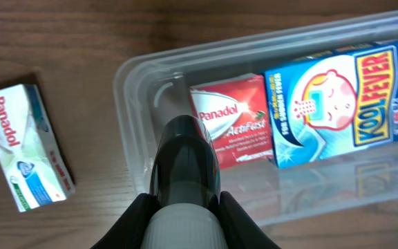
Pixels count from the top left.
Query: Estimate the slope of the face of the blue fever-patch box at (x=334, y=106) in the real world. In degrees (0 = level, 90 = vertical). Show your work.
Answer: Normal (right, down, forward): (0.12, 0.10, -0.99)
Up: (0.15, 0.13, -0.98)
Result: 2 deg.
